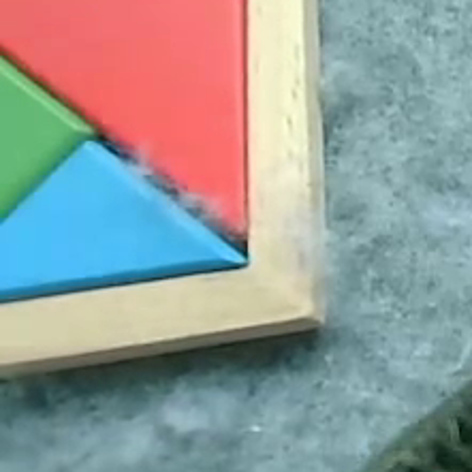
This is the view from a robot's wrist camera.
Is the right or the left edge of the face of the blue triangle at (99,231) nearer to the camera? Right
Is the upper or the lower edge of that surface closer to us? Lower
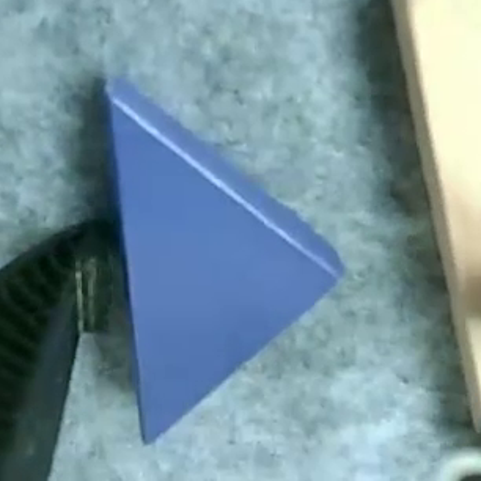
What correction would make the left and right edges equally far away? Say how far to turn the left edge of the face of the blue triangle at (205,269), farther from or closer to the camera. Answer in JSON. {"turn": "farther", "degrees": 5}
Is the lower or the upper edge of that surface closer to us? Upper
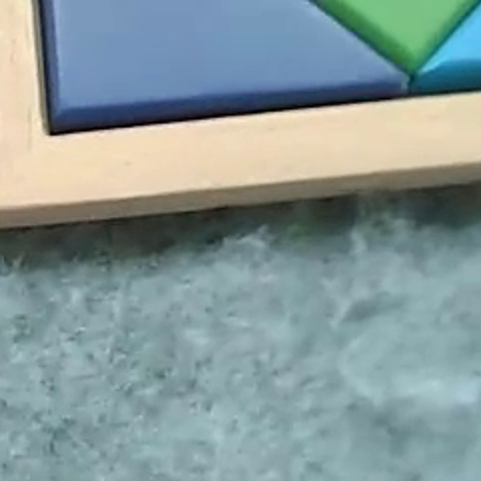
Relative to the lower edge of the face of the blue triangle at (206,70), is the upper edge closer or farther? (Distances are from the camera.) Farther
